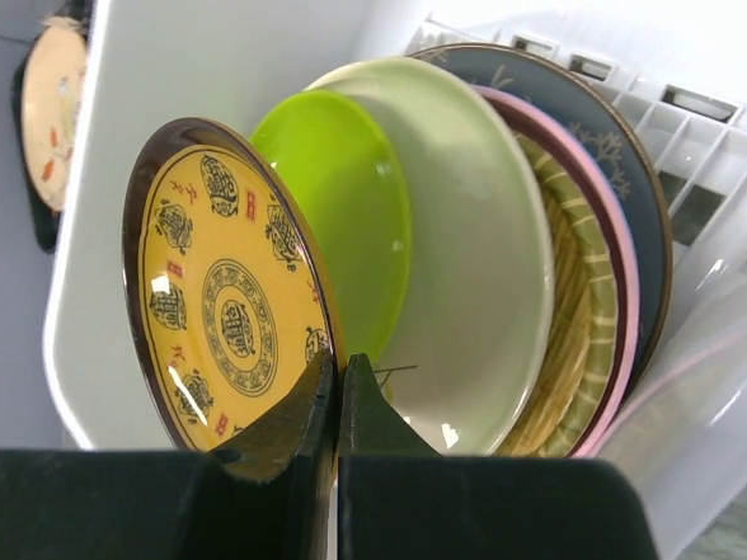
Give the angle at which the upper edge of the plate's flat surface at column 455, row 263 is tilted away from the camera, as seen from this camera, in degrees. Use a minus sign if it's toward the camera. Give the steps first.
Normal (right, down, forward): x=-0.69, y=0.06, z=-0.72
Result: -2
